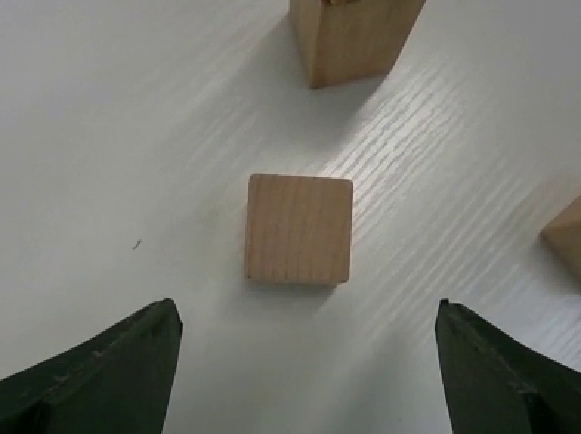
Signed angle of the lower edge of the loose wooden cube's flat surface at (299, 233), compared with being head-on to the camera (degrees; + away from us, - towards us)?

-6

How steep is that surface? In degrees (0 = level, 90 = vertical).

2°

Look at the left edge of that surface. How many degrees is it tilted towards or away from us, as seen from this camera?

towards us by 2°

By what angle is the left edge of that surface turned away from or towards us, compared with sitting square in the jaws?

towards us by 5°

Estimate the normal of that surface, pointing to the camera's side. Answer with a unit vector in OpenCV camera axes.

[0.02, -0.13, -0.99]

